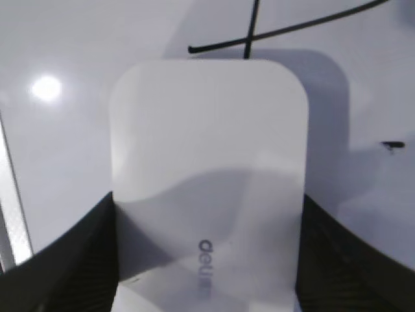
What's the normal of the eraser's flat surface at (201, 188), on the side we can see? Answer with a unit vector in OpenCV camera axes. x=-0.04, y=0.17, z=-0.98
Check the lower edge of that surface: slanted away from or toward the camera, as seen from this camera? Away from the camera.
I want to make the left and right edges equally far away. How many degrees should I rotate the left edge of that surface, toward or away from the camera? Turn it toward the camera by 3°.
